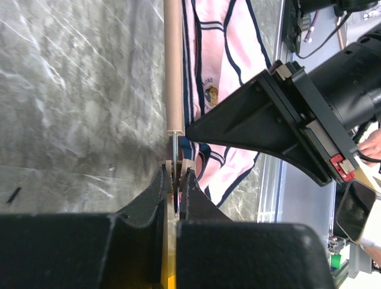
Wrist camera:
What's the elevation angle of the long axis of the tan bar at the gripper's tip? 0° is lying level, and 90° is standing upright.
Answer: 0°
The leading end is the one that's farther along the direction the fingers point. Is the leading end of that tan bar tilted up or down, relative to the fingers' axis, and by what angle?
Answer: 43° up
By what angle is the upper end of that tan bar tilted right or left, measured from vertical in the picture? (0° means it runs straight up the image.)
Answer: 1° left
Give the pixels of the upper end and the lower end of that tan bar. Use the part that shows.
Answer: x=172, y=0 and x=175, y=135
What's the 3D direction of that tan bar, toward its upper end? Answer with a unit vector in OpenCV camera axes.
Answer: x=-0.02, y=-1.00, z=-0.05
